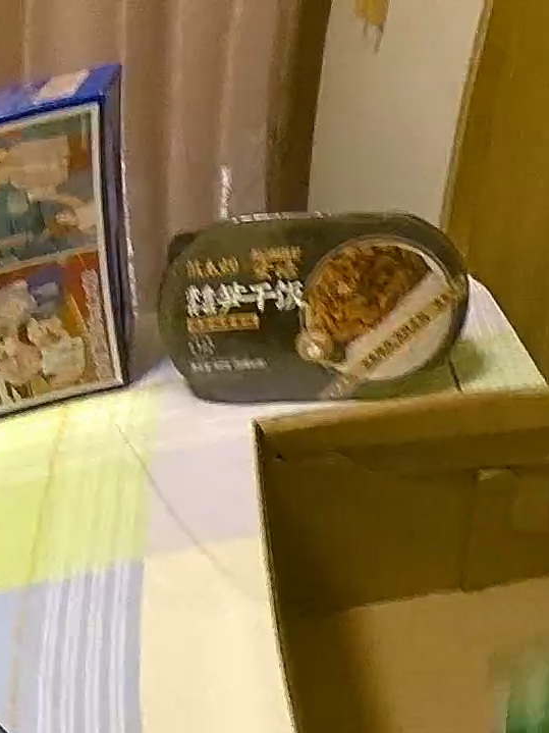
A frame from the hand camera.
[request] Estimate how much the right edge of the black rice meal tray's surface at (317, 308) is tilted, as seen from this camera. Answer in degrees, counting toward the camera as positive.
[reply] 4
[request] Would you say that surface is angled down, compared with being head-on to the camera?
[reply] yes
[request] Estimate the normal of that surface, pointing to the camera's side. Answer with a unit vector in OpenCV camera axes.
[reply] x=-0.10, y=0.30, z=-0.95
